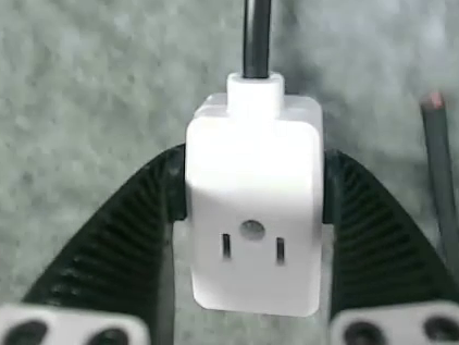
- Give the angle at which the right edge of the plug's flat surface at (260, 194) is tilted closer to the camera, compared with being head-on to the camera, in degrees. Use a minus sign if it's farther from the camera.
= 12
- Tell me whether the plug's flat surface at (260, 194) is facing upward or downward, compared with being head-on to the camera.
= down
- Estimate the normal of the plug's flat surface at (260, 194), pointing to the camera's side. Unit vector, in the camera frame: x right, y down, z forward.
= (-0.23, 0.47, -0.85)
